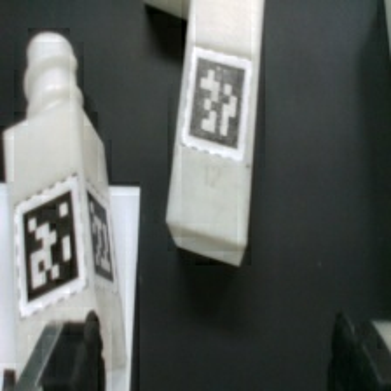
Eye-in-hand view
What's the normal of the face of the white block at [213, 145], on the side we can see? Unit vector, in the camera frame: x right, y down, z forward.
[-0.07, -0.29, -0.96]
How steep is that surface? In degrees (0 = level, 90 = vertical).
1 degree.
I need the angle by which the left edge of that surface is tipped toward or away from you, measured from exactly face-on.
0 degrees.
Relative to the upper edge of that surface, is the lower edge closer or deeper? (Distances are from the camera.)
Closer.
